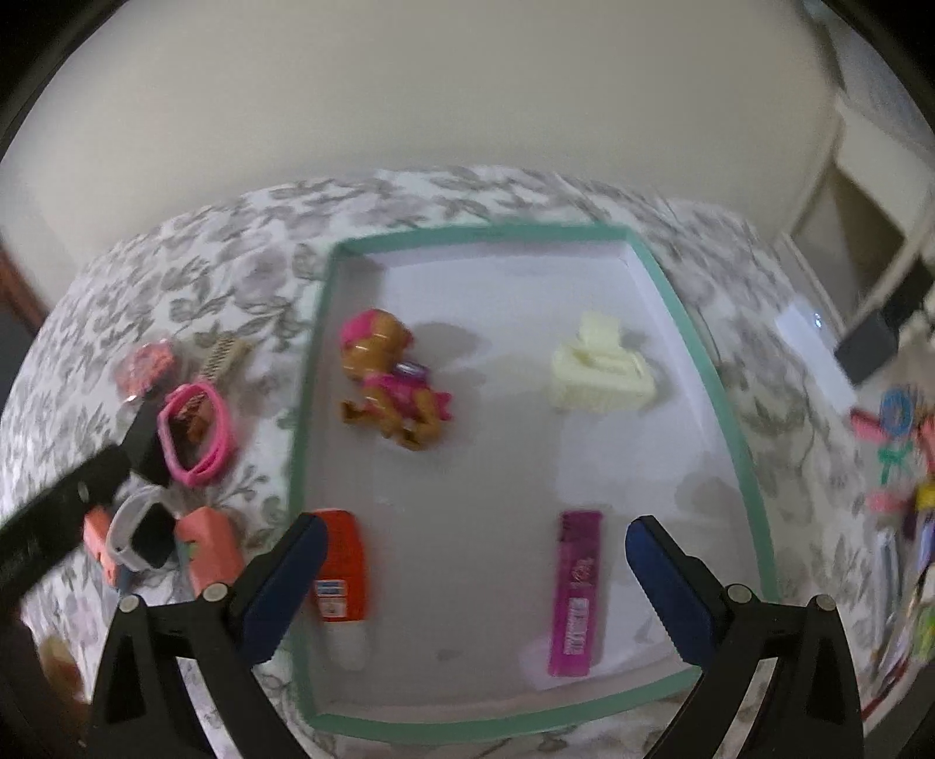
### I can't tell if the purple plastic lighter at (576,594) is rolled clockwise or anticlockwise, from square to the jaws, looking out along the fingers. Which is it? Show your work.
Ends: upper (580,510); lower (567,676)
Axis, lower to upper (right, down, forward): x=0.12, y=-0.83, z=0.54
Fingers: x=0.02, y=-0.17, z=0.99
Result: Clockwise

